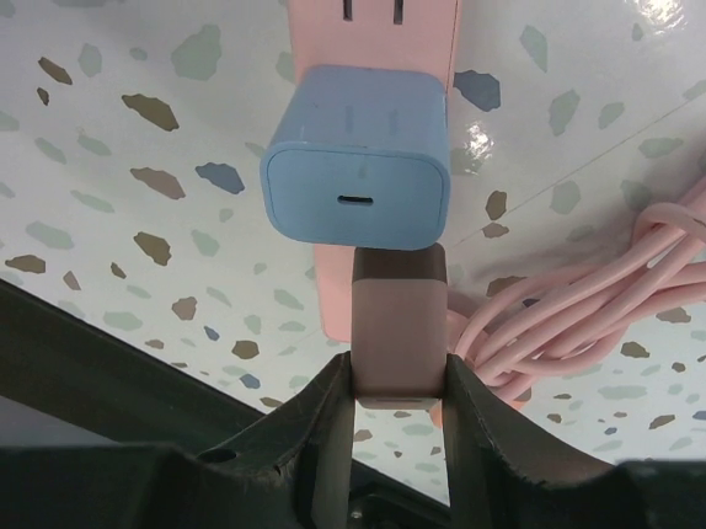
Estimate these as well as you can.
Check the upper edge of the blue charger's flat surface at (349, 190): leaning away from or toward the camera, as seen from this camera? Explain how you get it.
Normal (right, down, forward): x=-0.13, y=0.64, z=-0.76
Result: toward the camera
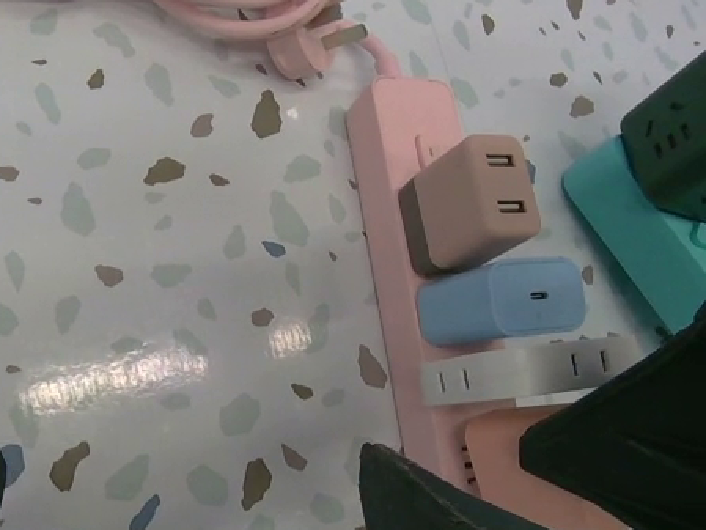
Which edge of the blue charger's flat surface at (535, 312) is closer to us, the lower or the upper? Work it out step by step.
Normal (right, down, forward): x=0.47, y=-0.27, z=-0.84
Result: the lower edge
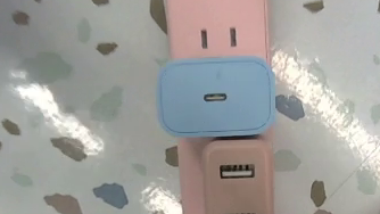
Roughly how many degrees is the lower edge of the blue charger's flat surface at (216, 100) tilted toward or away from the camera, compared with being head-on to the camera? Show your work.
Normal (right, down, forward): x=-0.15, y=-0.08, z=-0.99
Result: toward the camera by 6°
